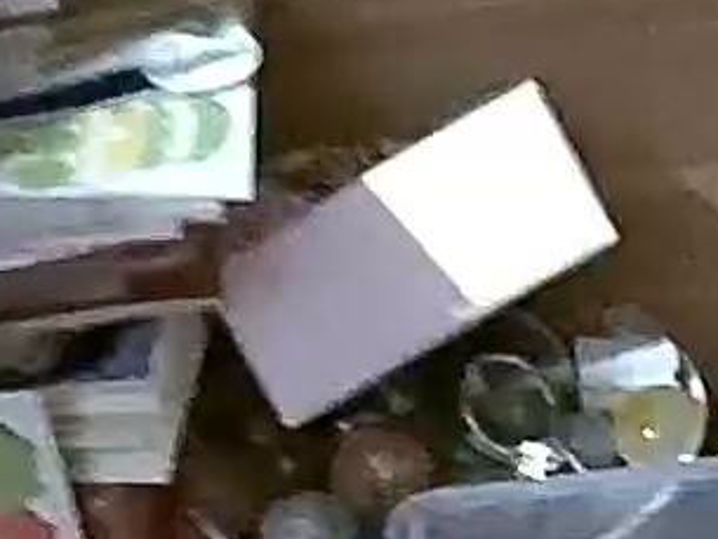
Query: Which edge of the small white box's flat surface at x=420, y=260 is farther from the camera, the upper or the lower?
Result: the lower edge
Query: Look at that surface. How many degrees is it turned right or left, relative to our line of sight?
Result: 3° left
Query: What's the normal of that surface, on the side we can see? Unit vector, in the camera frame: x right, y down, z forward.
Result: x=-0.09, y=0.19, z=-0.98
